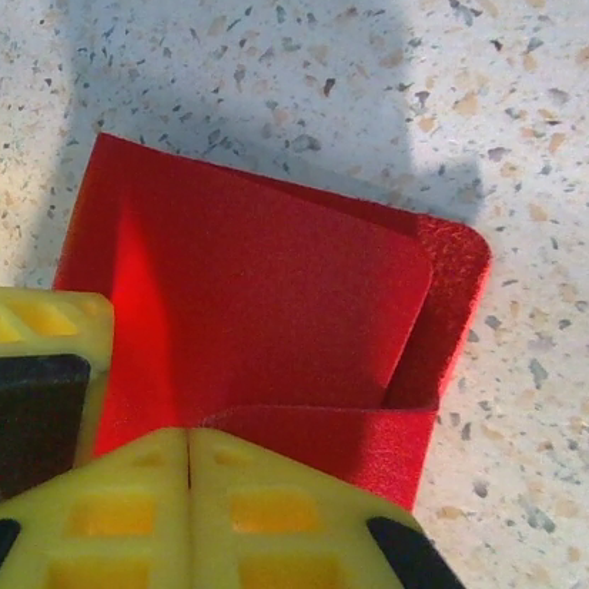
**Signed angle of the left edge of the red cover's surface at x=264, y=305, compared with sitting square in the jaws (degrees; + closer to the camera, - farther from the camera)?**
-25

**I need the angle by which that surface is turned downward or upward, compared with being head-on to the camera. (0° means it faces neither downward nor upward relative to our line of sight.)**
1° downward

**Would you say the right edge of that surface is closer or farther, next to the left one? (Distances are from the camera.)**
closer

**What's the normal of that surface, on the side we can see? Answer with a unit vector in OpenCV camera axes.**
(-0.25, 0.00, -0.97)

